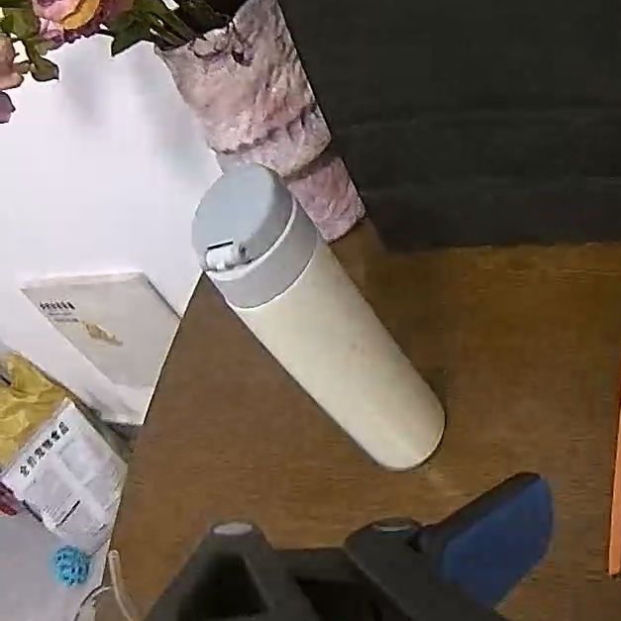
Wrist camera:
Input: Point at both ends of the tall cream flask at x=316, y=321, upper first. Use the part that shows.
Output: x=220, y=176 and x=426, y=457
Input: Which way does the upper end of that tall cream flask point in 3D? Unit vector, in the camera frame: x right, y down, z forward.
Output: [-0.48, -0.61, -0.63]
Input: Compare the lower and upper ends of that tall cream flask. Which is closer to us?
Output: upper
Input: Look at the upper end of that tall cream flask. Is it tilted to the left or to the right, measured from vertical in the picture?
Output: left
